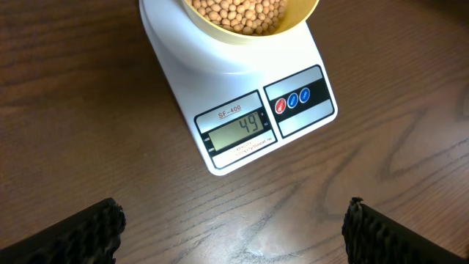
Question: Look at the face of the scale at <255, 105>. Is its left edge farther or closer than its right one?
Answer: Closer

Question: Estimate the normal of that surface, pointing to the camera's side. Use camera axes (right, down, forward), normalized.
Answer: (0.26, 0.06, -0.96)

